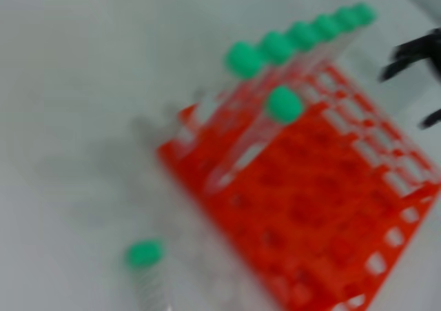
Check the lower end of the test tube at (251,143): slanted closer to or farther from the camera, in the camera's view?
farther
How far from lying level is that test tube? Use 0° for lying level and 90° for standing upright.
88°
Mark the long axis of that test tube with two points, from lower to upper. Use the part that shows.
(207,192) and (295,93)
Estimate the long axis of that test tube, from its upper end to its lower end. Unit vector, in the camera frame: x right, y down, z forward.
[-0.43, 0.53, 0.73]
